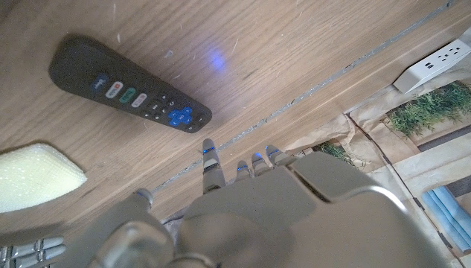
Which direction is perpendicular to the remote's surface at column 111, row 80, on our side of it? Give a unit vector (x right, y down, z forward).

x=0.41, y=0.74, z=-0.54

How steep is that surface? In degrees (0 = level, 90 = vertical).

8°

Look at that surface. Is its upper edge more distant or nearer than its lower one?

nearer

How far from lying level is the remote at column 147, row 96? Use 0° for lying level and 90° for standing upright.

5°

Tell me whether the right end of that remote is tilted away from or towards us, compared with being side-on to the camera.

away from us

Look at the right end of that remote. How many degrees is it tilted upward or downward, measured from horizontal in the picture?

downward by 23°

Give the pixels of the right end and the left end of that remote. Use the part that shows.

column 209, row 123 and column 53, row 56

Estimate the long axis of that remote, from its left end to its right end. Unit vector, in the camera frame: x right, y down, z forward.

x=0.57, y=0.22, z=0.79

